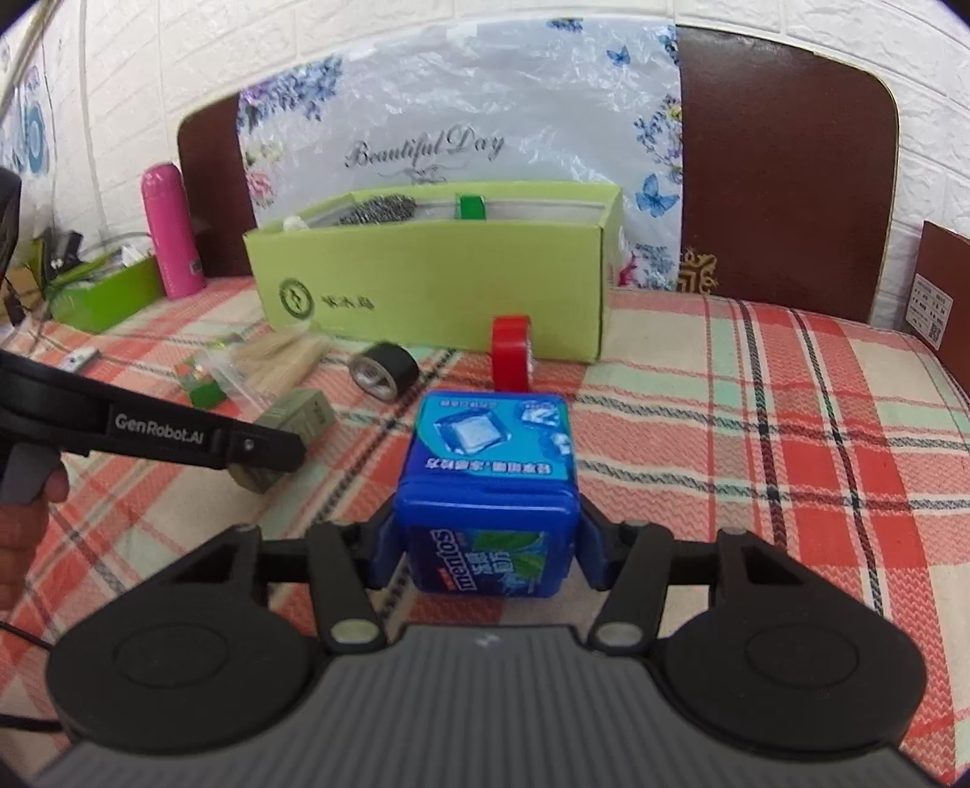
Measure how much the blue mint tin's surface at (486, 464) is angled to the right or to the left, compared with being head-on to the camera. Left by 1°.
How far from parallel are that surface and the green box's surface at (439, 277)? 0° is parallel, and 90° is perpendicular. 90°.
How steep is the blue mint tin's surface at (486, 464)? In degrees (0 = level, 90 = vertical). 4°.
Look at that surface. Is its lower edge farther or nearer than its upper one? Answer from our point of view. Nearer.
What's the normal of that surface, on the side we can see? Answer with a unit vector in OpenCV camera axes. [-0.02, -0.79, -0.61]
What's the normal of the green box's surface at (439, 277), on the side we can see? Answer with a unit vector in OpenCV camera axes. [-0.34, 0.58, -0.74]
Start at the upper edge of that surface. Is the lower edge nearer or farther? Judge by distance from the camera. Farther.
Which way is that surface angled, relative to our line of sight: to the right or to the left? Left.
